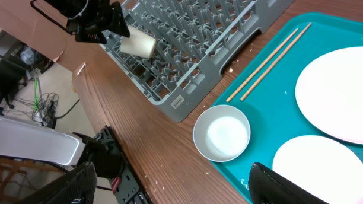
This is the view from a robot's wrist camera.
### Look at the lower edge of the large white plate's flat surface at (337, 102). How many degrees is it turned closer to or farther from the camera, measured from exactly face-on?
Closer by 24 degrees.

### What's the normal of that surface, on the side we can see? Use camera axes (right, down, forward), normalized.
(-0.41, -0.41, -0.82)

